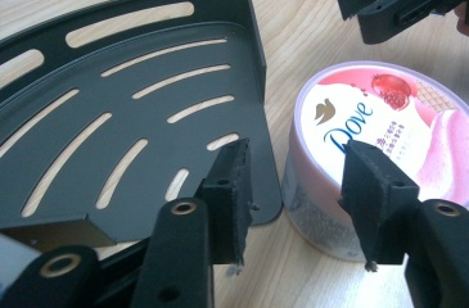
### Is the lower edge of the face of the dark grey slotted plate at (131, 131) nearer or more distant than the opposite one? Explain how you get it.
Normal (right, down, forward): x=-0.02, y=-0.56, z=-0.83
Result: nearer

